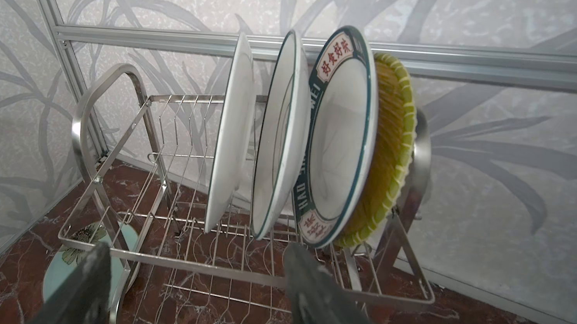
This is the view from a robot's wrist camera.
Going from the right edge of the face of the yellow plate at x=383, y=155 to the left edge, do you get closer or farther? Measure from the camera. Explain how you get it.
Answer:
Normal (right, down, forward): [-0.94, -0.23, -0.26]
Result: Farther
